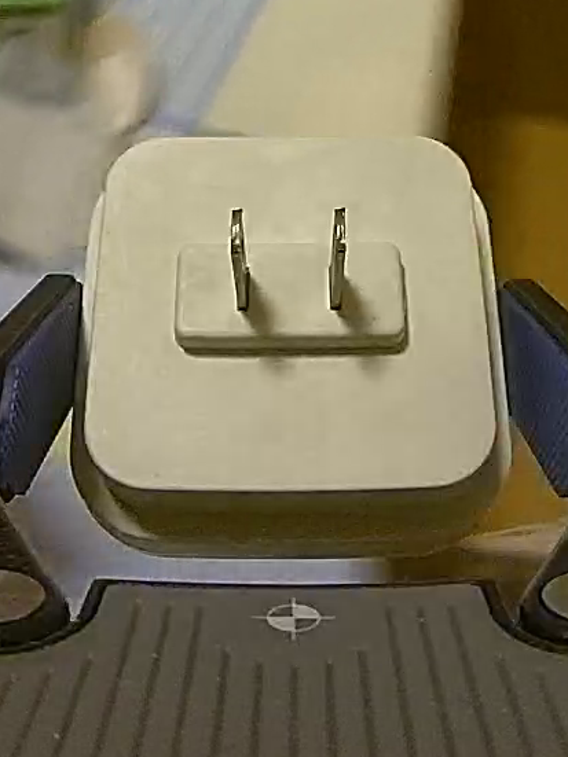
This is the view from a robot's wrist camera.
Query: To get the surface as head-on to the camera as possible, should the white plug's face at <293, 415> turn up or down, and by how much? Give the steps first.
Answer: Normal (right, down, forward): [0.00, -0.35, -0.94]
Result: Turn it 19° down.
